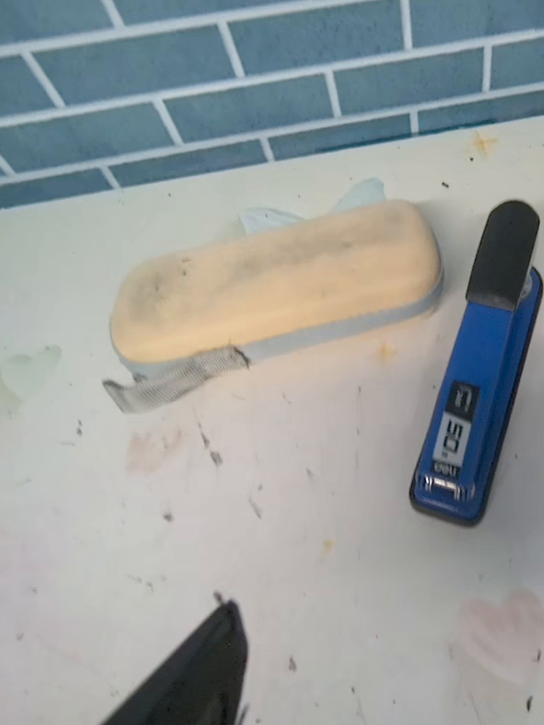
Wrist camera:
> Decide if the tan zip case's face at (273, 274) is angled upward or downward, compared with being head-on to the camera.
Up.
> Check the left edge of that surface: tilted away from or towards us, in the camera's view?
Away.
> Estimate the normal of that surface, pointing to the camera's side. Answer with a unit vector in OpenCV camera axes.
[-0.32, -0.54, -0.78]
